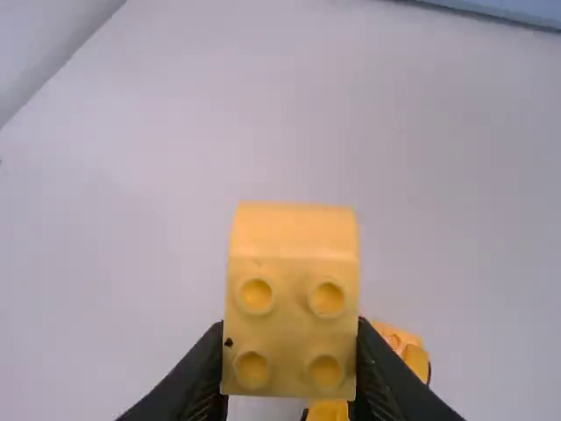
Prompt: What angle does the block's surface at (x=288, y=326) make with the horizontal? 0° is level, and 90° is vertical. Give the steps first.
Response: Normal (right, down, forward): x=-0.08, y=-0.08, z=-0.99
Up: x=-0.10, y=-0.45, z=-0.89
Result: 23°

